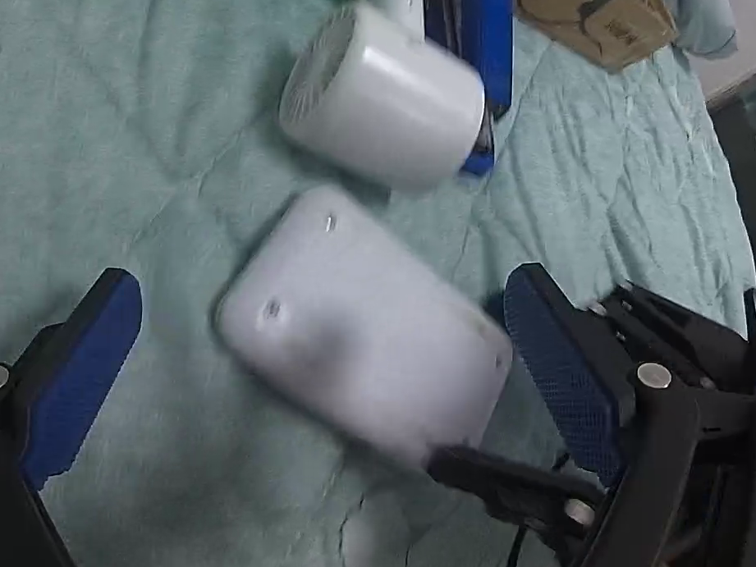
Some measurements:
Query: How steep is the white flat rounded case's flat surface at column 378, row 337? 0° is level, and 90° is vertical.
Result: 5 deg
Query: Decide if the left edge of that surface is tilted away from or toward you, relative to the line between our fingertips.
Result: toward
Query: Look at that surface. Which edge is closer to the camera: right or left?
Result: left
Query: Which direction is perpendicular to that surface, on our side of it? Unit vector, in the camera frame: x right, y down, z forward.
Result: [0.53, -0.19, -0.83]
